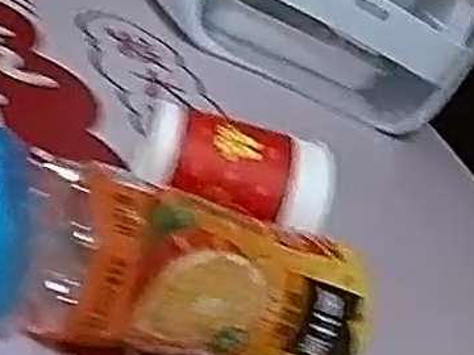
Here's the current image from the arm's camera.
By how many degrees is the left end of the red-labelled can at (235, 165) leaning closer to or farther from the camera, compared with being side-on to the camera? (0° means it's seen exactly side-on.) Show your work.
Ends: left (136, 136); right (332, 200)
Axis, right to left (right, down, forward): (-0.95, -0.27, -0.12)
Result: 6° closer
